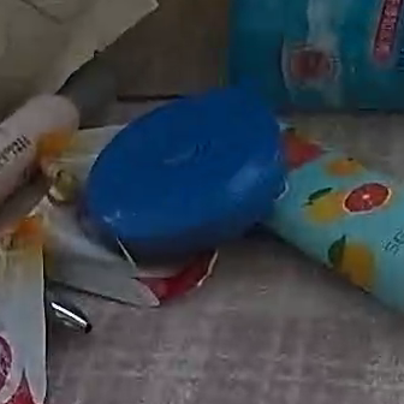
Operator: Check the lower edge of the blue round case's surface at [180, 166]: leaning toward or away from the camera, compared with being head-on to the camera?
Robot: Toward the camera
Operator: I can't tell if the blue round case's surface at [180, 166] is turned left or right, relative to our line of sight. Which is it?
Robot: Left
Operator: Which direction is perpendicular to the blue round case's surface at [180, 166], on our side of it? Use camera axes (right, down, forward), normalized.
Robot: [-0.23, -0.64, -0.74]
